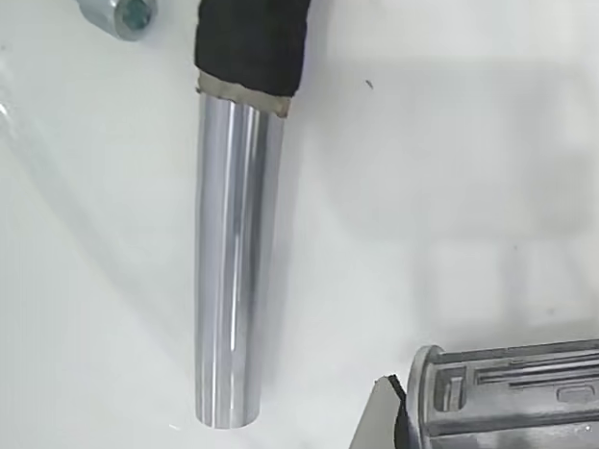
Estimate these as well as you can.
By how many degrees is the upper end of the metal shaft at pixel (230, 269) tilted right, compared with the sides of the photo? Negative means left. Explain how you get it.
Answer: Ends: upper (240, 103); lower (225, 428)
Result: 3
